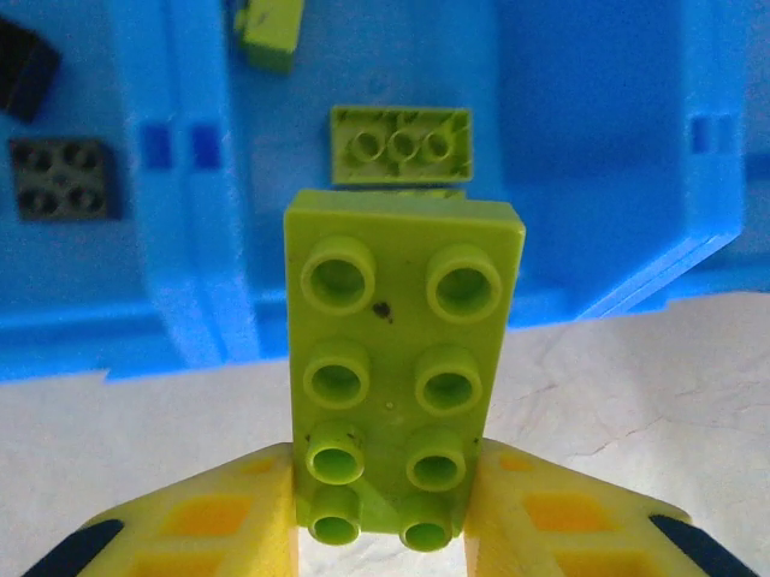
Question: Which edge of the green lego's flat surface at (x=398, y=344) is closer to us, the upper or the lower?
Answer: upper

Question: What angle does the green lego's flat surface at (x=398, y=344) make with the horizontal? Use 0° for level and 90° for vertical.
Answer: 23°

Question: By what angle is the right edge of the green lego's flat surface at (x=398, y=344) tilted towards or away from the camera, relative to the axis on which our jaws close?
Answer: 2° towards

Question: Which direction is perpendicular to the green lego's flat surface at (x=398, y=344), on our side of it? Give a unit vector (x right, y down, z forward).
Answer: (-0.01, 0.40, -0.92)

